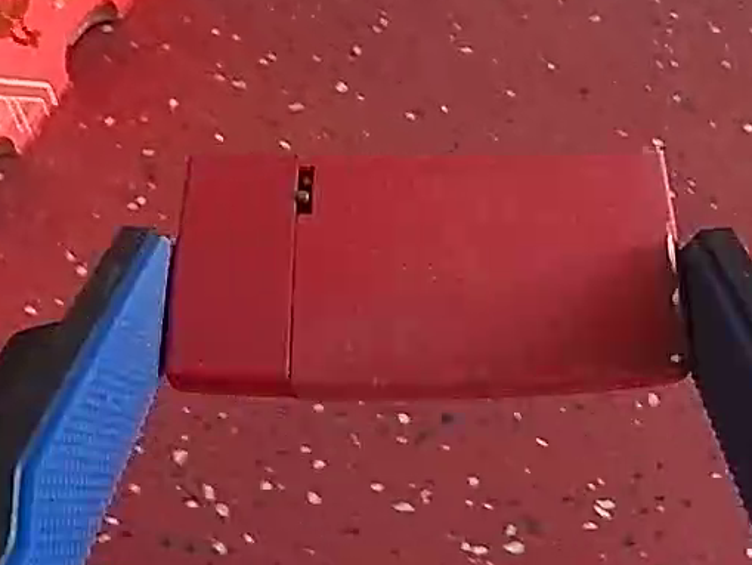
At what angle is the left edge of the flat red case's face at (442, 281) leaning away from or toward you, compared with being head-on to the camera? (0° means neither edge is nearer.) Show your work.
Normal (right, down, forward): [-0.01, -0.34, -0.94]
Result: 4° toward
